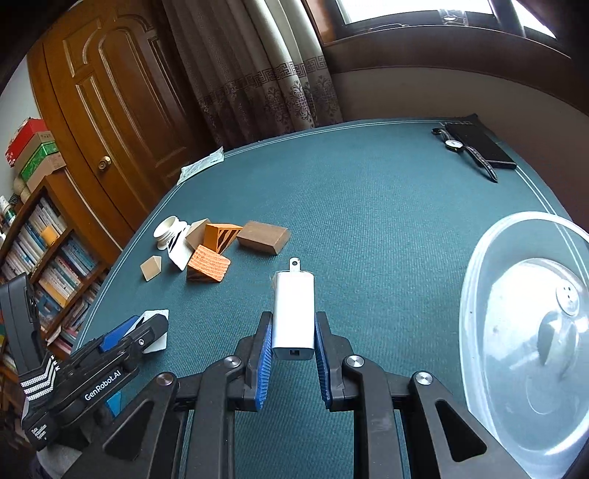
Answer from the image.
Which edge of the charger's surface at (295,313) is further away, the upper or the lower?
upper

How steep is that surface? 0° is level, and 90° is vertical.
17°

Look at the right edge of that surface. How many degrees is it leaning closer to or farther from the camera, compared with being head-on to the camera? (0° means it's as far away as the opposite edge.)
2° closer

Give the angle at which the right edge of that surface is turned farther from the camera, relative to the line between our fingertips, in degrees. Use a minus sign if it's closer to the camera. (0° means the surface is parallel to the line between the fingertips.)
-2

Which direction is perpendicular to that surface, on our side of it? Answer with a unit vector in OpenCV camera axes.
[-0.03, -0.64, -0.77]

